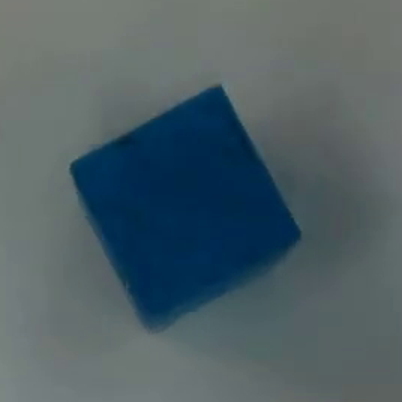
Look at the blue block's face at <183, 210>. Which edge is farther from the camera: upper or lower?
the upper edge

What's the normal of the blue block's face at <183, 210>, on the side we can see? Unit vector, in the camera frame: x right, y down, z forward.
x=0.06, y=-0.23, z=-0.97

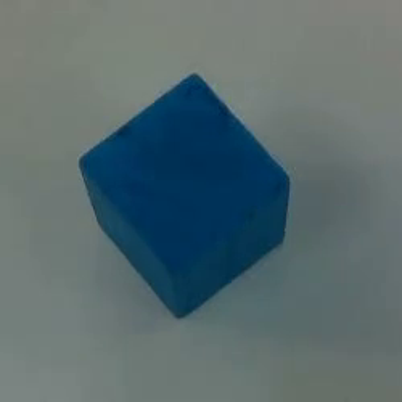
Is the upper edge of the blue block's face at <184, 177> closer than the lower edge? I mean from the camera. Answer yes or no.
no

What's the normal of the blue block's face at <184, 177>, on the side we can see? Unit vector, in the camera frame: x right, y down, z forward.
x=-0.03, y=-0.41, z=-0.91

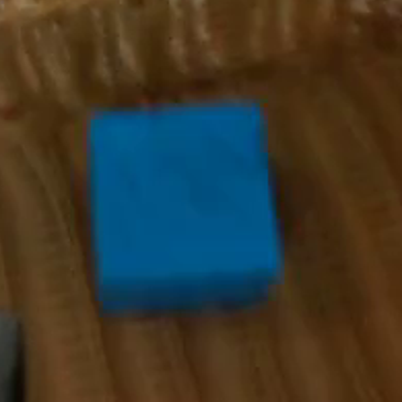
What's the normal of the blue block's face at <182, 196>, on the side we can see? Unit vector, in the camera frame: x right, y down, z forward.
x=0.12, y=-0.20, z=-0.97

